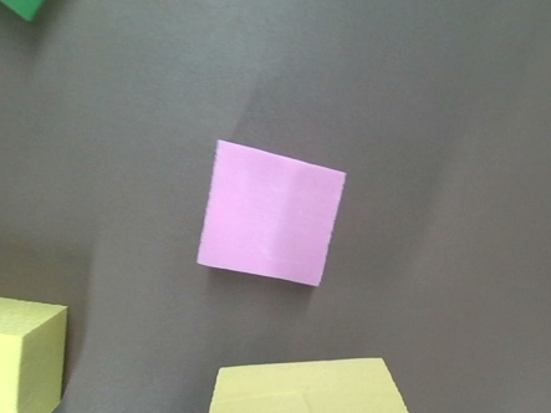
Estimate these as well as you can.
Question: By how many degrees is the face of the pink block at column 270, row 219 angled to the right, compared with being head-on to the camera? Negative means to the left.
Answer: 2

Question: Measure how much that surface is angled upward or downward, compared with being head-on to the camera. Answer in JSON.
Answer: {"direction": "down", "degrees": 5}

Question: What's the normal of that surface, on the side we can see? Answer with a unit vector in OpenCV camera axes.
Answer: x=0.04, y=0.06, z=-1.00

